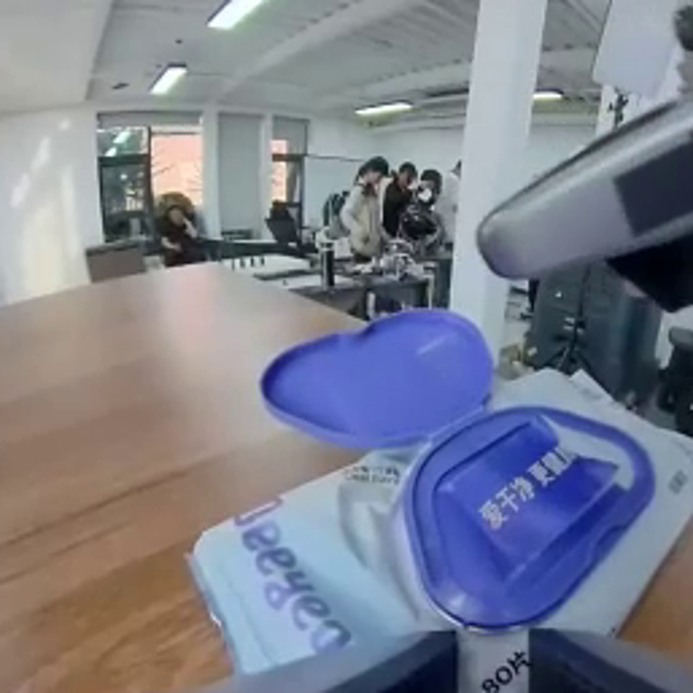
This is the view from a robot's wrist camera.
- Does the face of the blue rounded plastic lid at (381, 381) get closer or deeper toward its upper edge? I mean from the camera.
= deeper
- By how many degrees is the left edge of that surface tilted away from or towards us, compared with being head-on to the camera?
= away from us by 3 degrees
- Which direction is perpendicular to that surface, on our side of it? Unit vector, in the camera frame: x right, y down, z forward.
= x=-0.08, y=-0.82, z=-0.56
